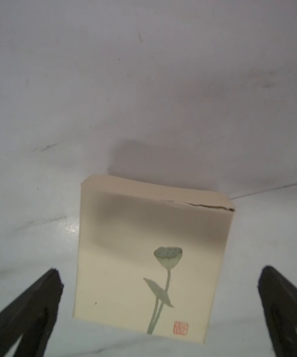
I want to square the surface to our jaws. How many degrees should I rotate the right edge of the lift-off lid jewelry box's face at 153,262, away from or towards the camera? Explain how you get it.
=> Normal (right, down, forward): x=-0.10, y=0.22, z=-0.97
Line between the fingertips: x=1.00, y=0.01, z=-0.05
Result: Turn it 3° away from the camera.
